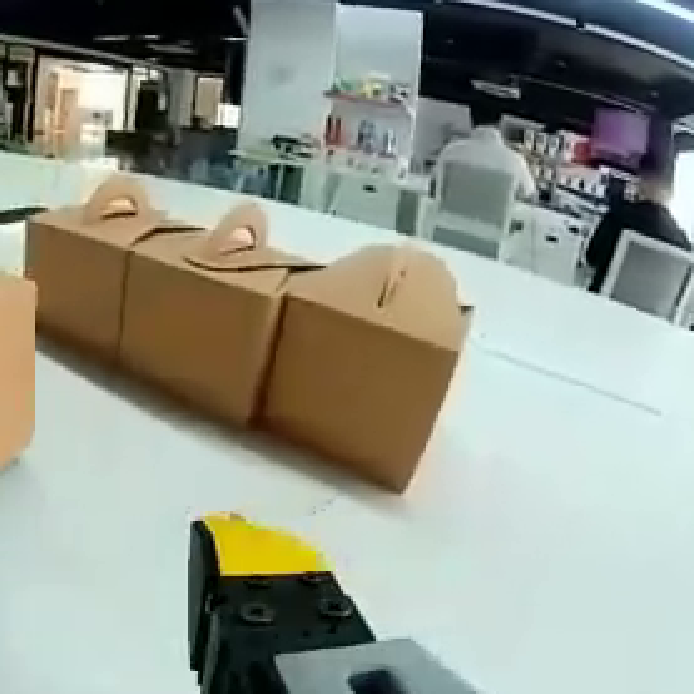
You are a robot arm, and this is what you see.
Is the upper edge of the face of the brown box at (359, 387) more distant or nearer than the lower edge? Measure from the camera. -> Nearer.
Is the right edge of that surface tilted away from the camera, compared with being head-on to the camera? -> No.
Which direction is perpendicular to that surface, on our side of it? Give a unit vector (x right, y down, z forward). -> (-0.28, 0.30, -0.91)
